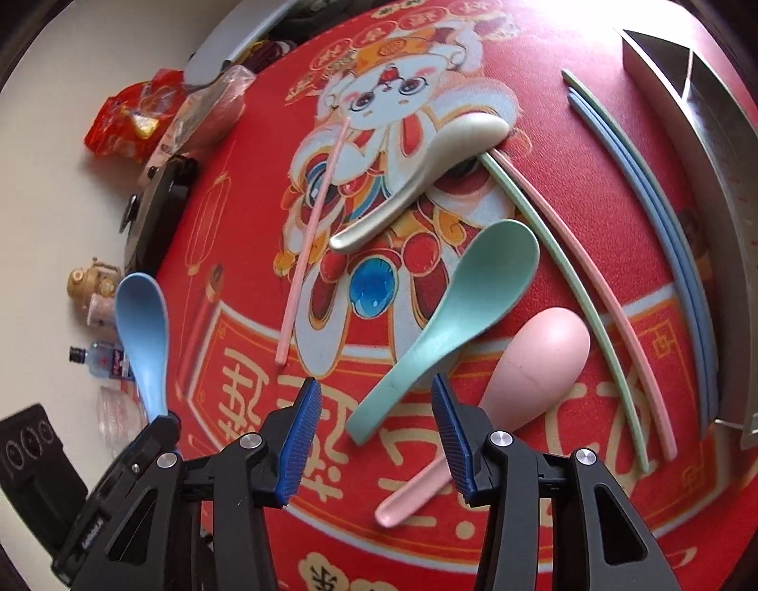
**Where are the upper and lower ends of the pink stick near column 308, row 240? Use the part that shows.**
column 347, row 118 and column 279, row 365

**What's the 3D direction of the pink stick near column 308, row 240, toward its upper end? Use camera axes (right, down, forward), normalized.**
(0.19, -0.96, 0.20)

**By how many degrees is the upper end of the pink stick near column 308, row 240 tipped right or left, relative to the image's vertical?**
right by 15 deg

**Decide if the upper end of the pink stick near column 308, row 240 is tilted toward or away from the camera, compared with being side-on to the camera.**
away

